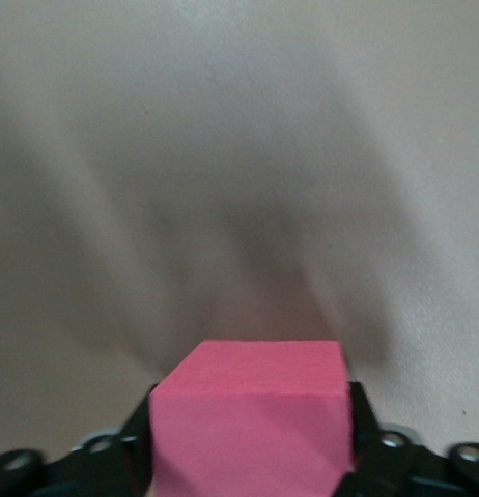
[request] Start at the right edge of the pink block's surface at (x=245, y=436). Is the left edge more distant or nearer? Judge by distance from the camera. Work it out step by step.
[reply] Normal (right, down, forward): [-0.17, 0.02, -0.99]
Result: More distant
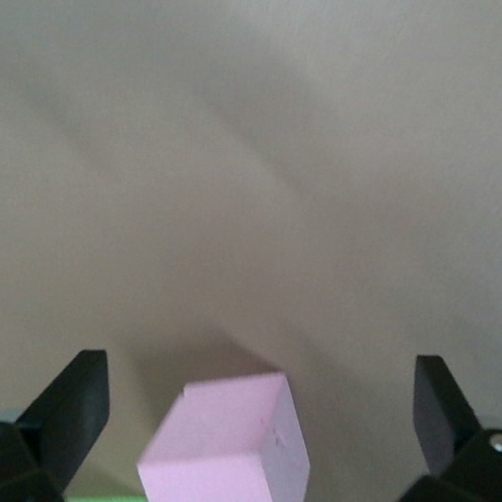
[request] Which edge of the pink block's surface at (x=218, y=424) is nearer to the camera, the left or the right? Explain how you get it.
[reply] Normal (right, down, forward): [-0.26, -0.92, -0.28]
Result: Right
